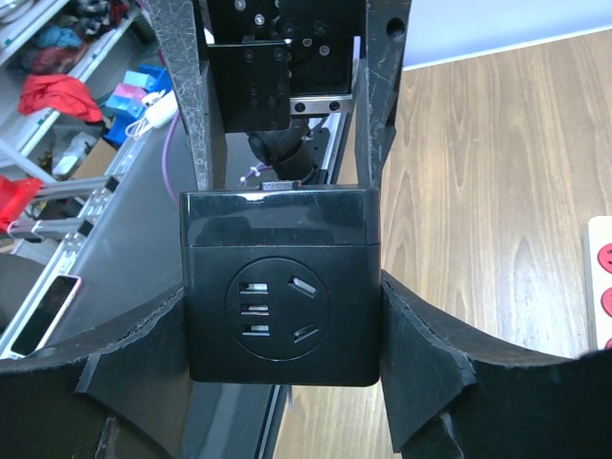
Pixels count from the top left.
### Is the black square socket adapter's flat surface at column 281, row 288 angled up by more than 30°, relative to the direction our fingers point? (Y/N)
Y

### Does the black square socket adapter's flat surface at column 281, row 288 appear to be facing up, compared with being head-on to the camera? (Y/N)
N

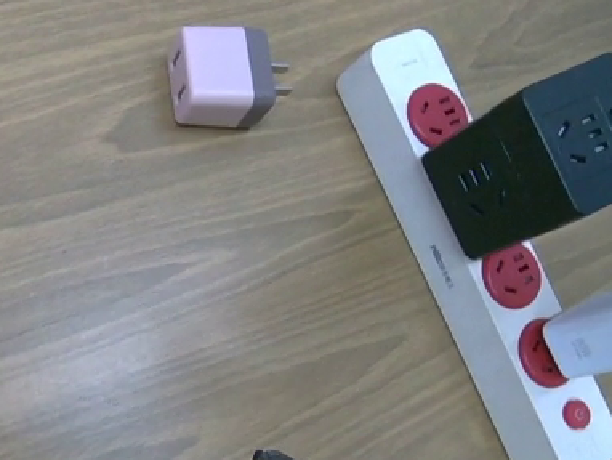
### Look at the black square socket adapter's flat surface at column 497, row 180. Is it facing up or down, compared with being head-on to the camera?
Down

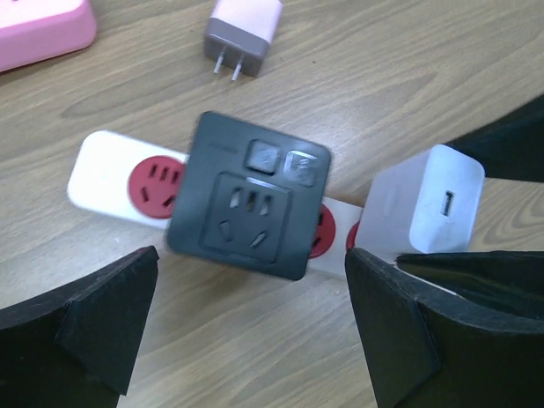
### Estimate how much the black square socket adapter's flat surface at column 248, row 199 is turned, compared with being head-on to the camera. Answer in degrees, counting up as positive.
5

